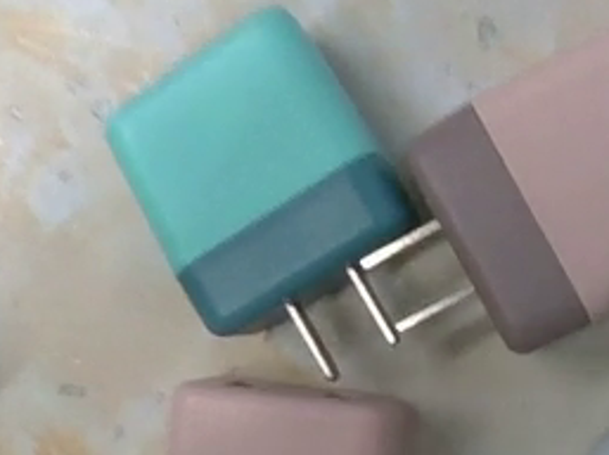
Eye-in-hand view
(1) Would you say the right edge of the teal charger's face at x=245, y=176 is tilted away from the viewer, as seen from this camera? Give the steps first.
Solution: Normal (right, down, forward): [-0.24, -0.08, -0.97]
Result: no
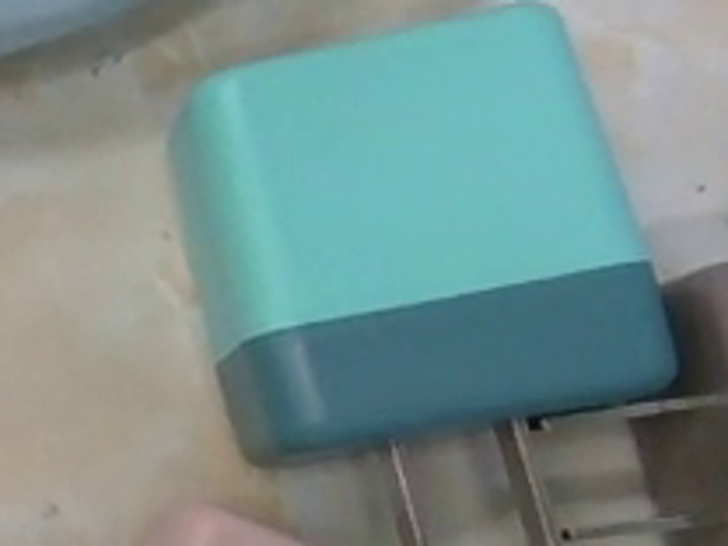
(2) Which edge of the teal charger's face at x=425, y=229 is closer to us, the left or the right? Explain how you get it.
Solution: Normal (right, down, forward): [0.23, -0.21, -0.95]
Result: left
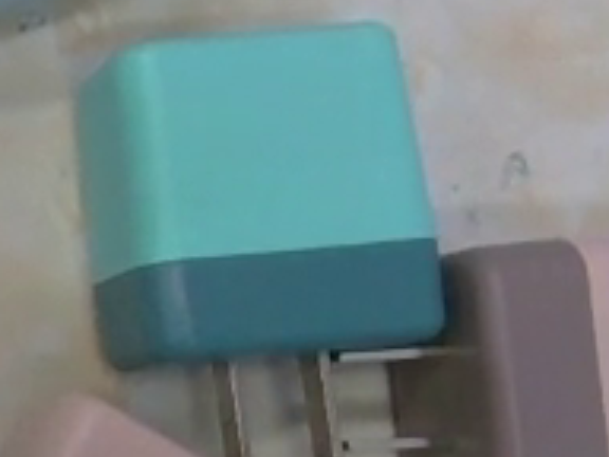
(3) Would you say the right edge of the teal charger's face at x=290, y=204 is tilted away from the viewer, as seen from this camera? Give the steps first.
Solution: Normal (right, down, forward): [0.41, -0.18, -0.90]
Result: yes
